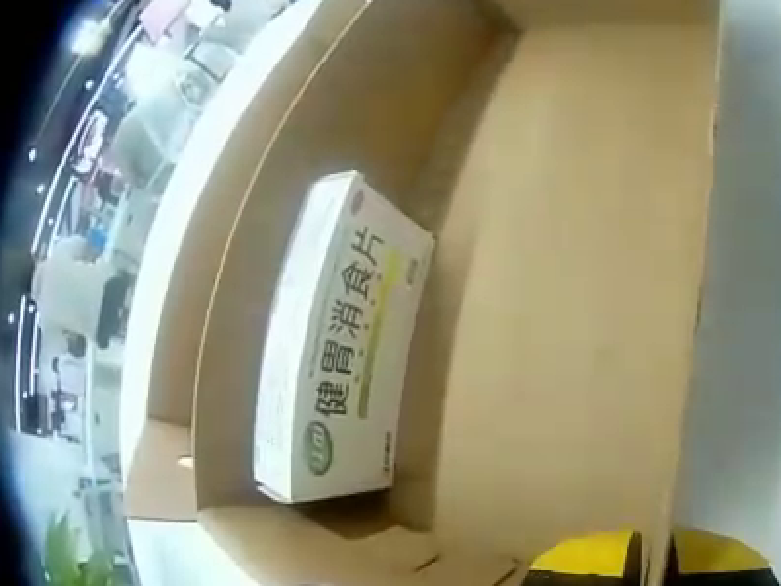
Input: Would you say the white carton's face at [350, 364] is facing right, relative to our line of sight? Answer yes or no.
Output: Yes
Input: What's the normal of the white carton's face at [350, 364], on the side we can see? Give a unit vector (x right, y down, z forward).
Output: (0.74, 0.05, -0.67)
